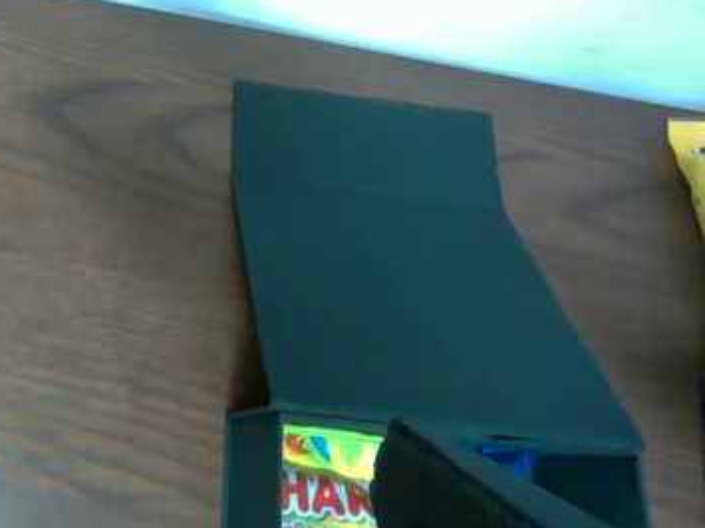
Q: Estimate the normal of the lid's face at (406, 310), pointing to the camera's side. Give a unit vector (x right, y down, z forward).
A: [0.39, -0.65, -0.65]
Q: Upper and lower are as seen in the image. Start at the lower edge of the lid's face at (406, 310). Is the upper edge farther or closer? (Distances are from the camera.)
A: Farther
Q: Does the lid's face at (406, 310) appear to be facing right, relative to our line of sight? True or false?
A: True
